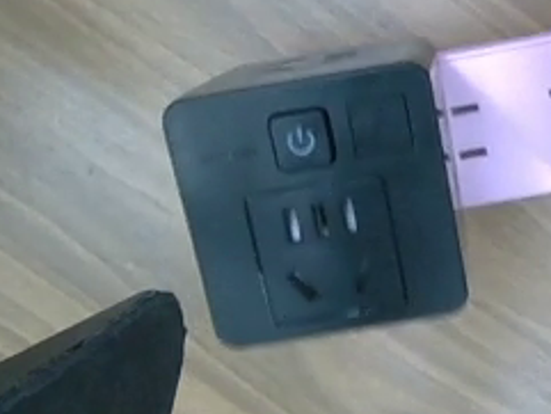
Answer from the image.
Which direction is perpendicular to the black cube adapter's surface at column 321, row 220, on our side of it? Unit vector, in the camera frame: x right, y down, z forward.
(-0.17, 0.26, -0.95)
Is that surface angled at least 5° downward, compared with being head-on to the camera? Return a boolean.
True
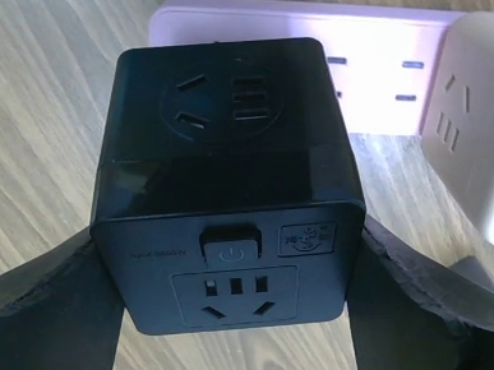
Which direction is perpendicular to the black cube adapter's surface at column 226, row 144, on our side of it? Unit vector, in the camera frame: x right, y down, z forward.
(-0.05, -0.59, -0.81)
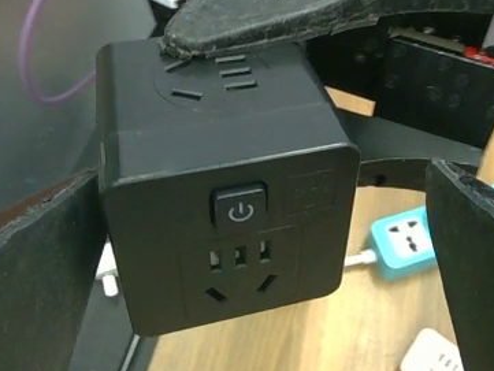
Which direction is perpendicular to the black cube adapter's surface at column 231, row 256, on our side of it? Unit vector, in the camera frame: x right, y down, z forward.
(0.23, 0.65, -0.72)
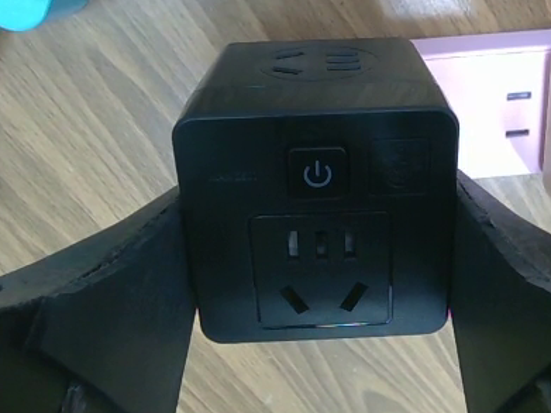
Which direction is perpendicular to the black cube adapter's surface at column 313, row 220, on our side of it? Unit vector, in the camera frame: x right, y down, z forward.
(-0.07, 0.50, -0.87)
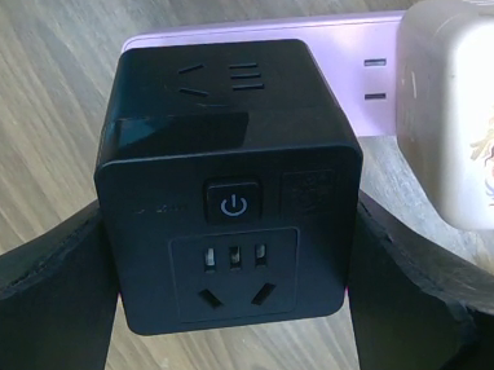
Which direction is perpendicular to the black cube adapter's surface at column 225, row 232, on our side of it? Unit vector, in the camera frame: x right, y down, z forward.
(0.09, 0.61, -0.79)
